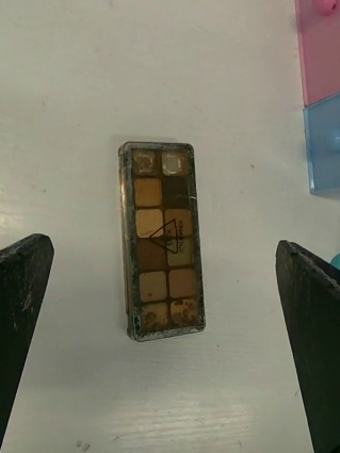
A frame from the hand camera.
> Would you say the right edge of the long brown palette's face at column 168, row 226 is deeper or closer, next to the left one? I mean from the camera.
deeper
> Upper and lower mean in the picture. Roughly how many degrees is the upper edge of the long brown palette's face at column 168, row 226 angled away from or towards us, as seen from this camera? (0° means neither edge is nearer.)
away by 3°
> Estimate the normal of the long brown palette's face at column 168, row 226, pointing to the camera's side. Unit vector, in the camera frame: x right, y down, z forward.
[0.38, -0.05, -0.92]
